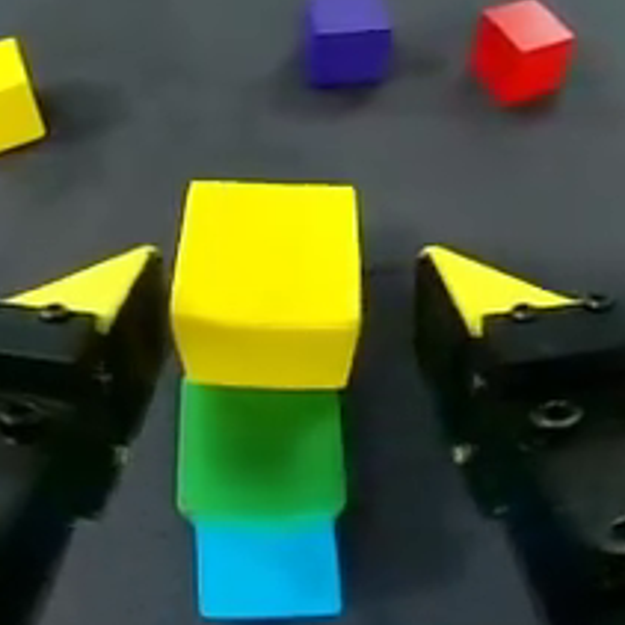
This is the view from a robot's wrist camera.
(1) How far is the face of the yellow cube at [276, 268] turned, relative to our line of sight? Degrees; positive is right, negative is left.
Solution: 0
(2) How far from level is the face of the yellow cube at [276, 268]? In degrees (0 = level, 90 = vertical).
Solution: 0 degrees.
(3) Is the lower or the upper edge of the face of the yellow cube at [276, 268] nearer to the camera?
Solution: Lower.
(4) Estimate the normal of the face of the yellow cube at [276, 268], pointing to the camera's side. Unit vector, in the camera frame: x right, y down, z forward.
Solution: [0.05, -0.44, -0.90]
